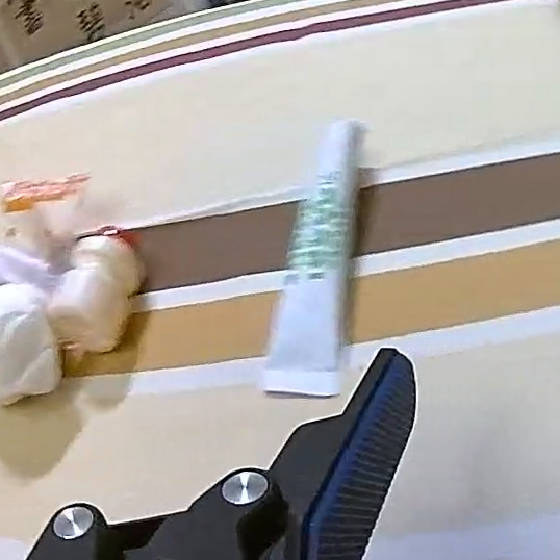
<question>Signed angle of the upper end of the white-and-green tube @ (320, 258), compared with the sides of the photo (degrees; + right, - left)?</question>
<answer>8</answer>
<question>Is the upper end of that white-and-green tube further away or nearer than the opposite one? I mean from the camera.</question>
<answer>further away</answer>
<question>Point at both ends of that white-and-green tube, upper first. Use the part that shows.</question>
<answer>(344, 117) and (305, 399)</answer>
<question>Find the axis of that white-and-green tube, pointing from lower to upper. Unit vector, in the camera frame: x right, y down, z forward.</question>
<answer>x=0.16, y=-0.88, z=0.45</answer>
